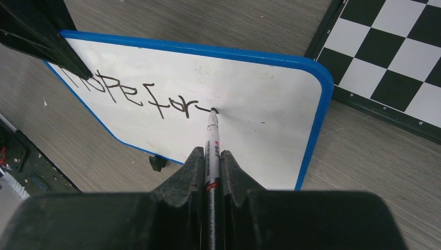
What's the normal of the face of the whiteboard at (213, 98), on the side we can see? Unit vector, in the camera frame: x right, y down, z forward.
(-0.35, 0.76, -0.54)
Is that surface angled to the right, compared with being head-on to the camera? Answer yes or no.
no
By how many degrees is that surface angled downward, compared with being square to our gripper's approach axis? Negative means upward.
6
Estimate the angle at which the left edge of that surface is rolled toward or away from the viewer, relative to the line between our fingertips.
21° away from the viewer
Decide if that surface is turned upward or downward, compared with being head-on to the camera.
downward
